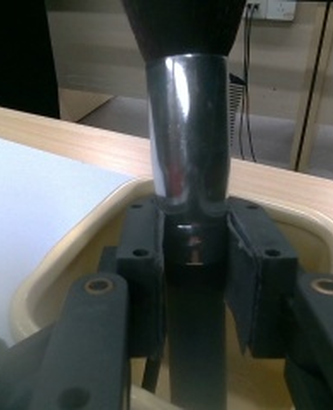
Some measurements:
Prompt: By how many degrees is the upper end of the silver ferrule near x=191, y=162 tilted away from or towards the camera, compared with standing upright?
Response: away by 27 deg

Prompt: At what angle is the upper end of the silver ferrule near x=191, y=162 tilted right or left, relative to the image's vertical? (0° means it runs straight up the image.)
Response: left by 2 deg

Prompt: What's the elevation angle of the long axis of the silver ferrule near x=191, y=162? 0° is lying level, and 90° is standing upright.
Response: 63 deg

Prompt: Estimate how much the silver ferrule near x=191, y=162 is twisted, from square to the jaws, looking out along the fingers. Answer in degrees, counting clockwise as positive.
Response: -3

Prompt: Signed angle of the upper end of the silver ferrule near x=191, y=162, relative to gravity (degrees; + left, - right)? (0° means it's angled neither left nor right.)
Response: 2

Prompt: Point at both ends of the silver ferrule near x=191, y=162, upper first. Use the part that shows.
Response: x=187, y=54 and x=194, y=264

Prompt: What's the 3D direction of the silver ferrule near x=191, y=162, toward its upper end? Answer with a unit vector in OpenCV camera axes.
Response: [-0.04, -0.98, -0.19]

